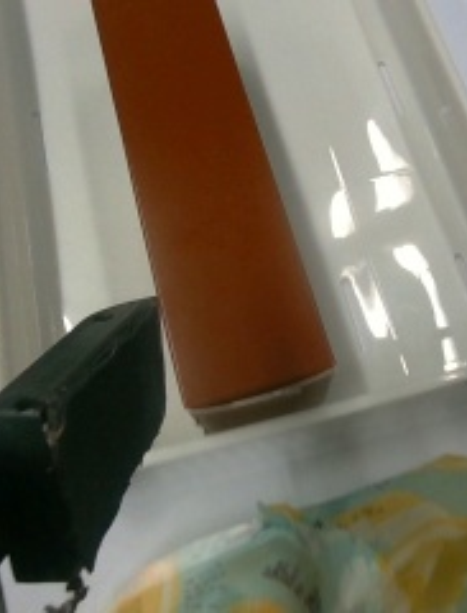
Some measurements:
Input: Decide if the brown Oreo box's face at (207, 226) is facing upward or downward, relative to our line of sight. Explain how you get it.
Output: Normal (right, down, forward): [-0.09, -0.34, -0.94]
Result: Up
